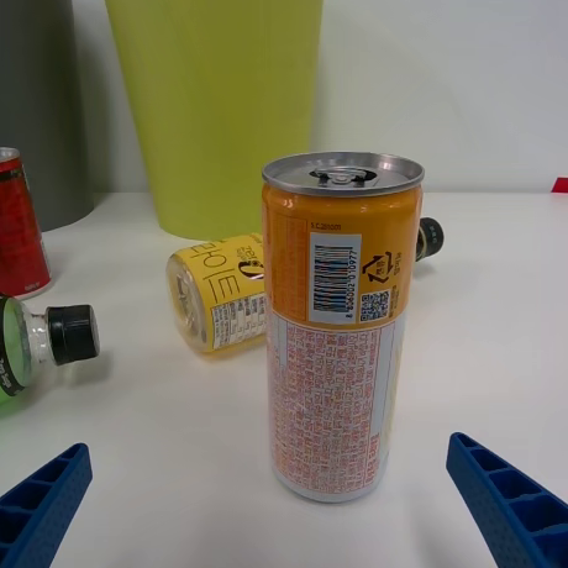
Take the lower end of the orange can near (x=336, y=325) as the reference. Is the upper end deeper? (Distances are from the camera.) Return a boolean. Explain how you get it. Ends: upper (x=347, y=152); lower (x=325, y=501)
Axis, lower to upper (right, down, forward): [0.00, -0.89, -0.46]
Result: False
